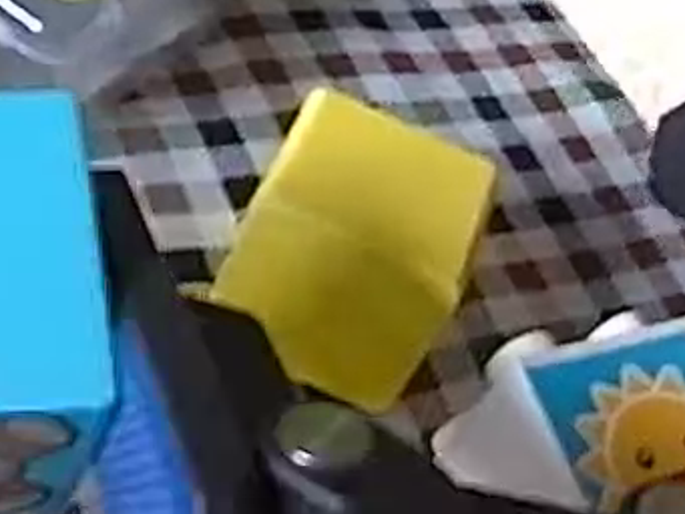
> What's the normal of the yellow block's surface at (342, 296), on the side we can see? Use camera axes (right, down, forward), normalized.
(-0.25, 0.58, -0.77)
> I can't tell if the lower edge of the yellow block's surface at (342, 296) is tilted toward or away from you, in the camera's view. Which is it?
Away.
